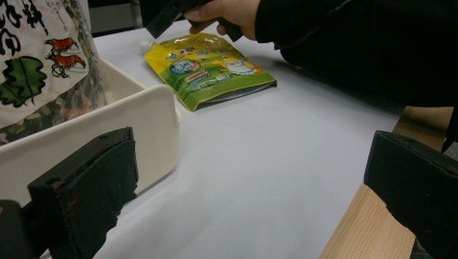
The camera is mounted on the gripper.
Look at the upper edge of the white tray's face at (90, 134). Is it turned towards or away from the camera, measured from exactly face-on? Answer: towards the camera
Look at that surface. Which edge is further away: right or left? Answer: the right edge
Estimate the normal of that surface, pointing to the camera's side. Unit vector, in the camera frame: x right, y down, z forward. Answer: x=0.73, y=0.52, z=-0.43
